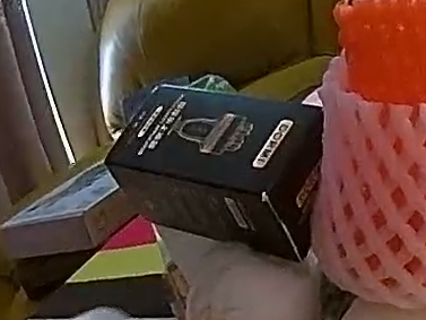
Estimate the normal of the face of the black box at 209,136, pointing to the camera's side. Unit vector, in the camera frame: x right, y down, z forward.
[-0.43, -0.64, -0.64]
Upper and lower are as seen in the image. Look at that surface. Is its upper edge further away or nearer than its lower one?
Further away
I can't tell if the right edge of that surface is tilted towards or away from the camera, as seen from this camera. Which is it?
Towards
